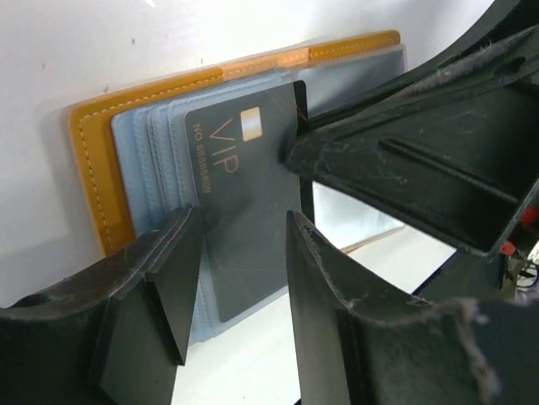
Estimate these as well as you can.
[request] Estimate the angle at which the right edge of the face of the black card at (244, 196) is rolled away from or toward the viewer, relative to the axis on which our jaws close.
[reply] 41 deg away from the viewer
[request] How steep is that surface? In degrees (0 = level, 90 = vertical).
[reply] 1 deg
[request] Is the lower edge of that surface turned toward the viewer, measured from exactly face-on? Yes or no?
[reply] no
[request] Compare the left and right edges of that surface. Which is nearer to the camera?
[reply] the left edge
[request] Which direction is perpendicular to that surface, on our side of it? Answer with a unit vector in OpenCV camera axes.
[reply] [0.67, 0.27, -0.69]
